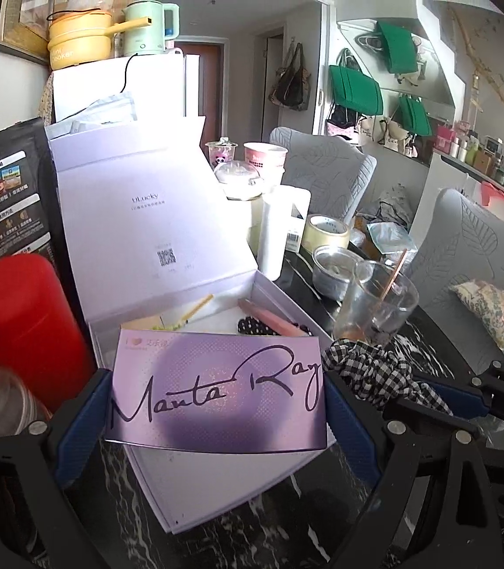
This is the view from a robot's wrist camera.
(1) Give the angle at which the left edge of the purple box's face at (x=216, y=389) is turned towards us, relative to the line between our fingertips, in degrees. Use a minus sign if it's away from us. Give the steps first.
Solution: Normal (right, down, forward): [0.12, -0.53, -0.84]
Line between the fingertips: [0.99, 0.01, 0.15]
Result: -1
